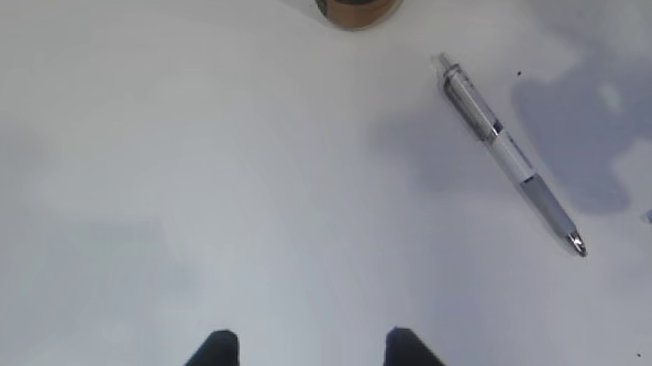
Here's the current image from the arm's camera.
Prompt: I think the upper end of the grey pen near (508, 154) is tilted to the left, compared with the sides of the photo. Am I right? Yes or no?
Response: Yes

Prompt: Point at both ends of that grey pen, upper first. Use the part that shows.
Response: (435, 59) and (586, 255)

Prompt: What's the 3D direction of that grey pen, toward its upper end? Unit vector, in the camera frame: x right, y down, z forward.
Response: [-0.56, -0.81, 0.19]

